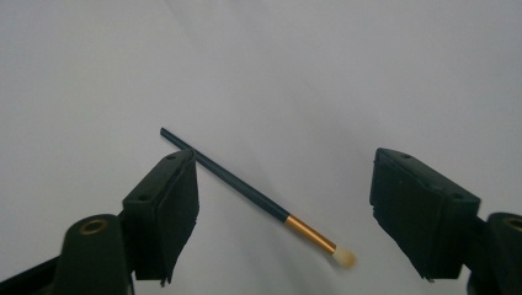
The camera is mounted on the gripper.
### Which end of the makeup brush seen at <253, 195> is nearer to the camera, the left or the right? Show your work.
Ends: right <353, 264>; left <160, 129>
Axis, left to right (right, down, forward): (0.82, 0.53, -0.22)
Result: The right end

